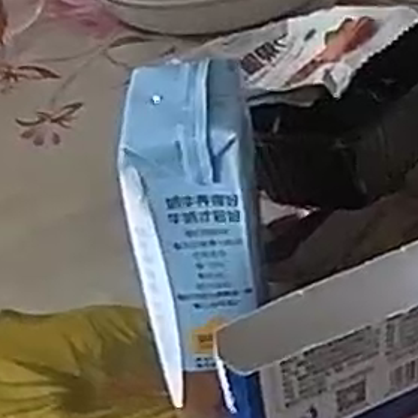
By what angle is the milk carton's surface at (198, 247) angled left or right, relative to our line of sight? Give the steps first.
Normal (right, down, forward): x=-0.10, y=0.55, z=-0.83
Result: left by 7°
